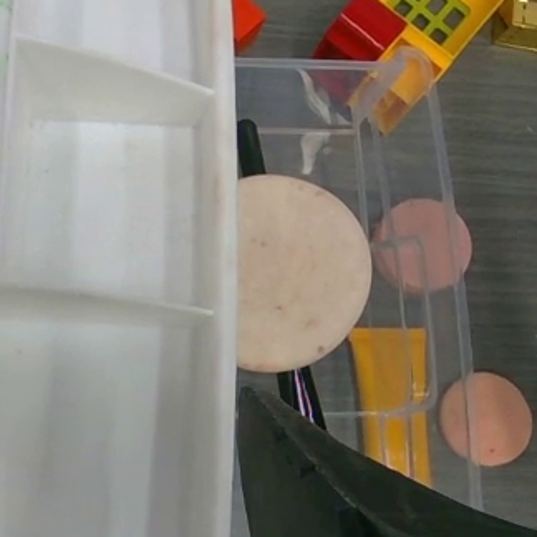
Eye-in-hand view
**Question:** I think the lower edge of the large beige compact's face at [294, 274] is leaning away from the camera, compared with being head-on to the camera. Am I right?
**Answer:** no

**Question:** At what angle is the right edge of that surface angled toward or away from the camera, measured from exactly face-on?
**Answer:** away by 7°

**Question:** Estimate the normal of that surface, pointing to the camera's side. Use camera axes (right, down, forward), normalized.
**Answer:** [0.08, -0.21, -0.97]

